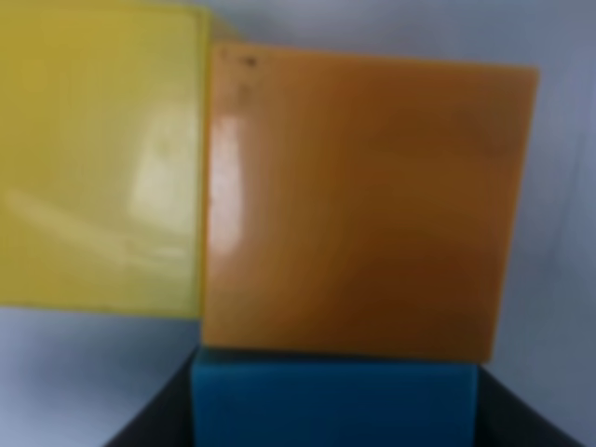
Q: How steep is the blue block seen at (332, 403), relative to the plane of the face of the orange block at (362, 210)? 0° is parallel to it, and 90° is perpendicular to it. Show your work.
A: Ends: left (190, 404); right (479, 403)
Axis, right to left (right, down, forward): (-1.00, 0.01, 0.01)
Other normal: (-0.01, 0.26, -0.97)
Result: 0 degrees
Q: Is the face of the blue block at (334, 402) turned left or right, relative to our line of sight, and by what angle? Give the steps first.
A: Normal (right, down, forward): (0.00, 0.25, -0.97)
Result: right by 4 degrees
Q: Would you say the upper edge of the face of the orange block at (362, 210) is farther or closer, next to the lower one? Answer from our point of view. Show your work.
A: Normal (right, down, forward): (-0.01, 0.26, -0.97)
Result: closer
